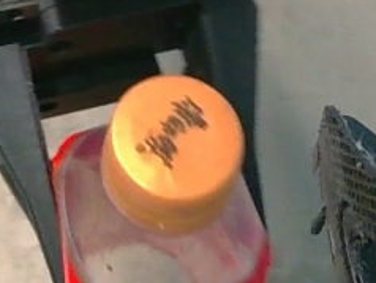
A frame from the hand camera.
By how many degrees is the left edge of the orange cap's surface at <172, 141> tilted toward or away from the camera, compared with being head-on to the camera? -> 5 deg toward the camera.
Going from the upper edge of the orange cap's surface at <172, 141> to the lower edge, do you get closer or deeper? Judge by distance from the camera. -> Closer.
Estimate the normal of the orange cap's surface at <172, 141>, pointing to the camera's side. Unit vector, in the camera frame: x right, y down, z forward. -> x=0.10, y=-0.23, z=-0.97
